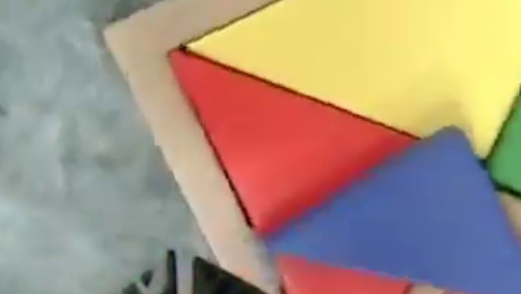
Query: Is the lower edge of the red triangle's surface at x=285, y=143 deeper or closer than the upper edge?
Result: deeper
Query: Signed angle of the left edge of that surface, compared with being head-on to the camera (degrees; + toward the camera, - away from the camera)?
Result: 2
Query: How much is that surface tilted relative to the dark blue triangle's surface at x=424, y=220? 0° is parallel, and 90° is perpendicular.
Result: 1°
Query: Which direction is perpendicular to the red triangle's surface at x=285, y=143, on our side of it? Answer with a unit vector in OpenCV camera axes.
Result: [0.01, 0.25, -0.97]
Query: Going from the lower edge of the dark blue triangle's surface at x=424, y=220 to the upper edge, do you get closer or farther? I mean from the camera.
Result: closer
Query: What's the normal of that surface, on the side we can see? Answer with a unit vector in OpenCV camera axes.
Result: [-0.01, 0.24, -0.97]
